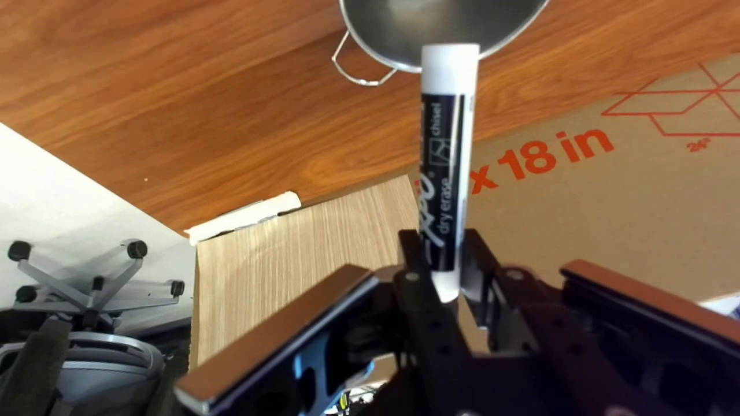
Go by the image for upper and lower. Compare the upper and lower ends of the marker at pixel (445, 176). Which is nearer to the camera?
The upper end

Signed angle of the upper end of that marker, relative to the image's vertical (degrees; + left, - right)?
-2

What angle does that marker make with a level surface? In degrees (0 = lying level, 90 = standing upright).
32°

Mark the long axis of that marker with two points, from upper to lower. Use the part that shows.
(450, 44) and (440, 302)

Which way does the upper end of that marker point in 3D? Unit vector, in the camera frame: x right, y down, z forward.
x=-0.04, y=-0.91, z=-0.41

